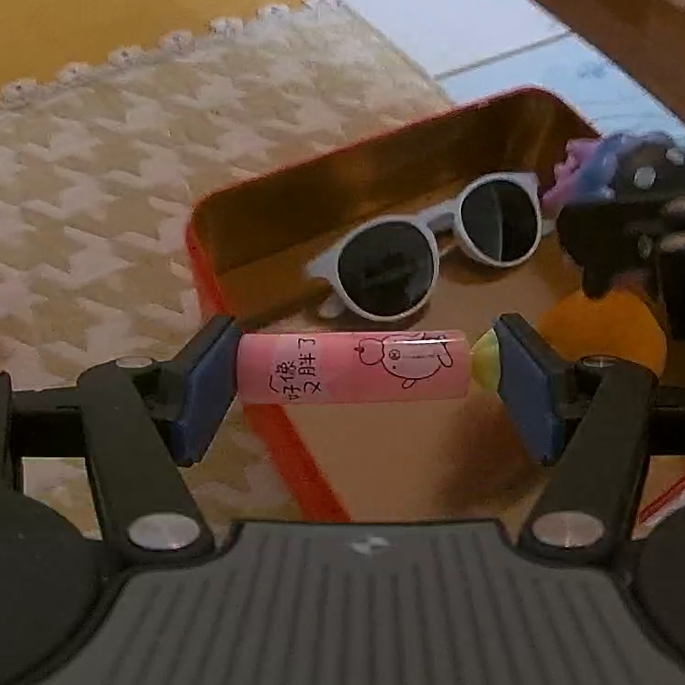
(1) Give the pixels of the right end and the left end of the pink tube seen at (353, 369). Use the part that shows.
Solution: (469, 367) and (236, 368)
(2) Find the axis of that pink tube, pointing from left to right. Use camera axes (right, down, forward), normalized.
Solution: [1.00, -0.01, -0.04]
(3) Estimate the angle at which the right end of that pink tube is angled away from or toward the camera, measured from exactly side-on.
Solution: 1° toward
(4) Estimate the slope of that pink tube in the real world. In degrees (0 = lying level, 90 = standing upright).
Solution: 5°
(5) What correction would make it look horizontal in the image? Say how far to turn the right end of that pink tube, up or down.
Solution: 0°
